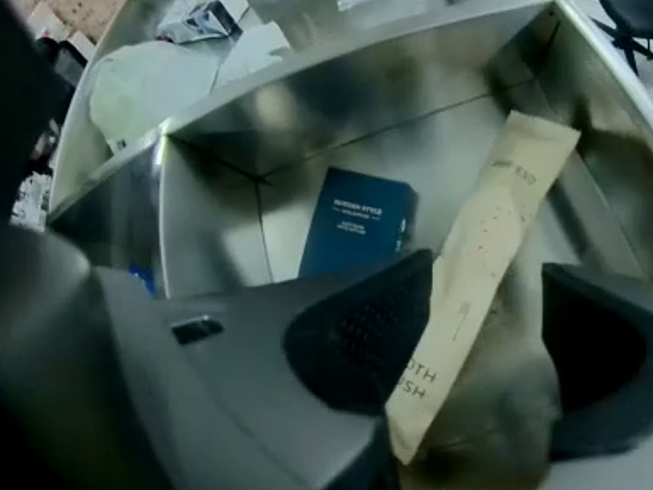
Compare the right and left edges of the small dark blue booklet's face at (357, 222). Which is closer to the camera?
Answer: right
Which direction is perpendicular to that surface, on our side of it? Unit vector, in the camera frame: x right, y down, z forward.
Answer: (-0.44, -0.04, -0.90)
